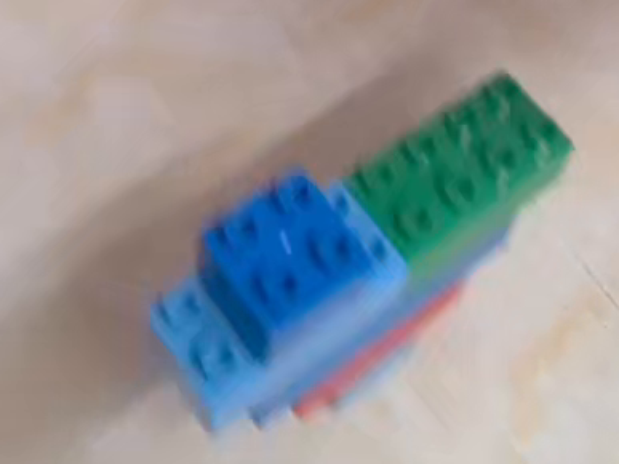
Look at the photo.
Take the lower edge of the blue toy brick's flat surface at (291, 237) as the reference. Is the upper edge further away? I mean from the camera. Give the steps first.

Normal (right, down, forward): [0.05, -0.46, -0.89]
Result: yes

